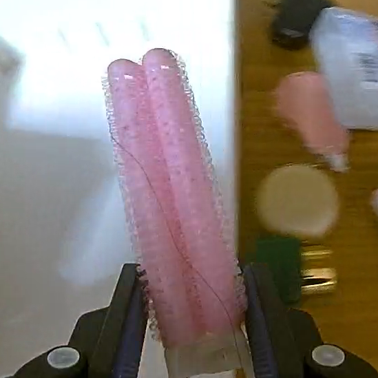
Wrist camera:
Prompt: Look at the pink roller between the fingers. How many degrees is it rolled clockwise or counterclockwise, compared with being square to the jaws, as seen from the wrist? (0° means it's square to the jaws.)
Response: 16° CCW

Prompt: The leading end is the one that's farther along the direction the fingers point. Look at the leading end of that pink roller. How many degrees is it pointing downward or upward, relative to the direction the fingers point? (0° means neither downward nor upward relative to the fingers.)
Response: 63° up

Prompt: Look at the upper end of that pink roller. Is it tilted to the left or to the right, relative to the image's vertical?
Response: Left

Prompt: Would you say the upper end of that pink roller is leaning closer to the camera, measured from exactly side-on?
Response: Nope

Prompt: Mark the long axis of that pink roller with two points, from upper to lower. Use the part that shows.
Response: (139, 52) and (211, 338)

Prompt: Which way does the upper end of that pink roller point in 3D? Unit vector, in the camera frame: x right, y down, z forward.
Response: [-0.24, -0.96, 0.17]

